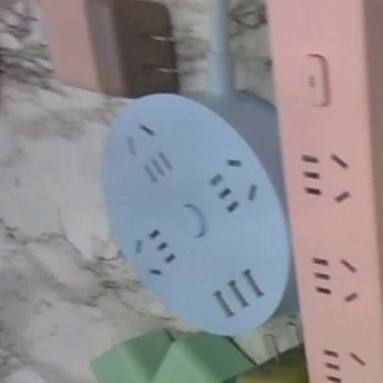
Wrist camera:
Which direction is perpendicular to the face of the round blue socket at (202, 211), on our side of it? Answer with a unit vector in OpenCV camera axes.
x=-0.78, y=0.21, z=-0.59

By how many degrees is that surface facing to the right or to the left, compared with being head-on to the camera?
to the left by 52 degrees

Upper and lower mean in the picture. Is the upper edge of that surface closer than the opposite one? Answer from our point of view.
yes

